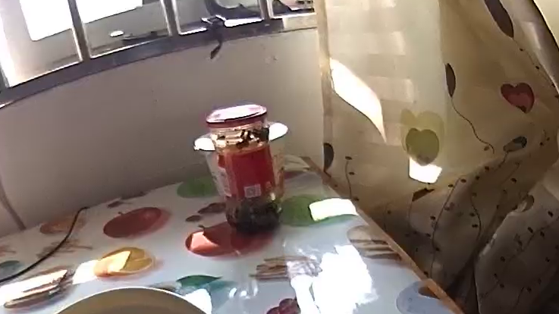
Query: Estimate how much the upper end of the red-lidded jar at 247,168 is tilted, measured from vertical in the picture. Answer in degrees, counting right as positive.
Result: -11
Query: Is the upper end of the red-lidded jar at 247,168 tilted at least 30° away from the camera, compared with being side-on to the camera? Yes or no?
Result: No.
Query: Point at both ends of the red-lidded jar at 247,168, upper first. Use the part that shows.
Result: 235,105 and 259,231
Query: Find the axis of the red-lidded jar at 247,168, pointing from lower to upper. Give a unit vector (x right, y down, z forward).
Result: x=-0.14, y=-0.94, z=-0.30
